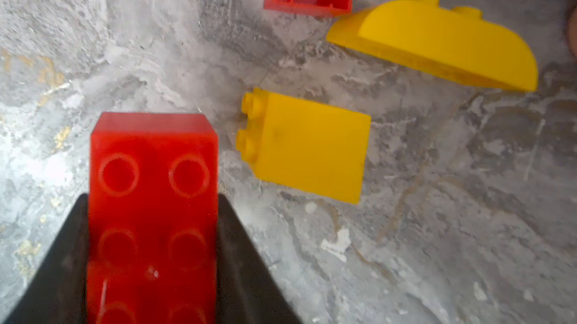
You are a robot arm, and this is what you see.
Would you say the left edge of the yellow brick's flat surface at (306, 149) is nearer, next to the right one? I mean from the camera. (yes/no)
yes
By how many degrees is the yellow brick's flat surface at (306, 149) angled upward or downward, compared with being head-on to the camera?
down by 14°
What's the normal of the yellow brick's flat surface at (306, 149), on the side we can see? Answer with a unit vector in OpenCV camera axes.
[0.27, 0.27, -0.92]
